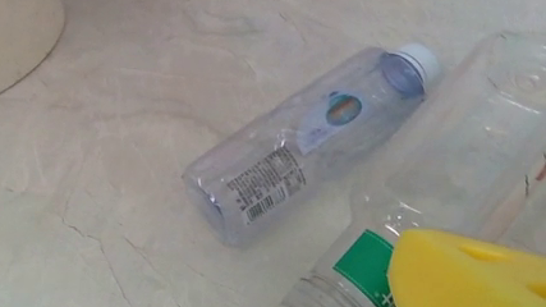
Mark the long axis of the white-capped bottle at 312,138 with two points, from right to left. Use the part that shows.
429,50 and 205,218
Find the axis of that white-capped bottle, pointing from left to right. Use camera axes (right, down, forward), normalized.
(0.71, -0.54, 0.46)
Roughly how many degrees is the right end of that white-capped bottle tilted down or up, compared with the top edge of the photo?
Up by 37°.
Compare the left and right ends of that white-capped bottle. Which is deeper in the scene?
Right.
